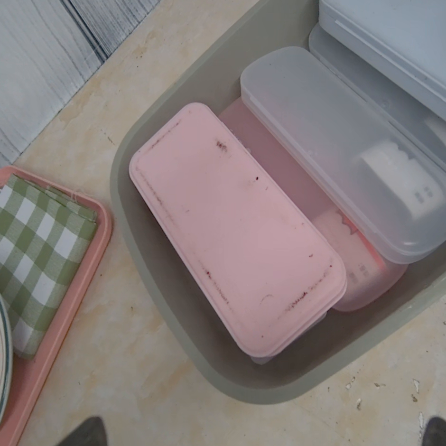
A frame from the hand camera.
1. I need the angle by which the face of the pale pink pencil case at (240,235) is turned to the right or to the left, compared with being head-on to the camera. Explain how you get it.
Normal (right, down, forward): x=-0.34, y=-0.33, z=-0.88
Result: left by 18 deg
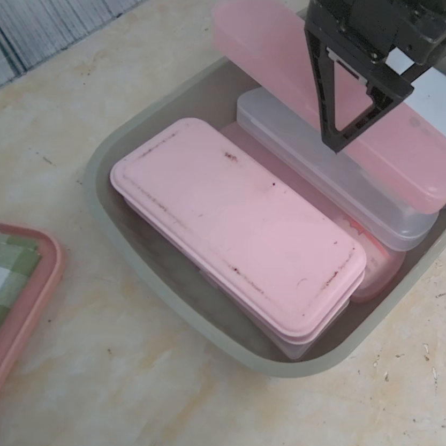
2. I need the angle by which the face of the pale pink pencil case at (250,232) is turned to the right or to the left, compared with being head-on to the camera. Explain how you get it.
Normal (right, down, forward): x=-0.21, y=-0.50, z=-0.84
Result: left by 10 deg
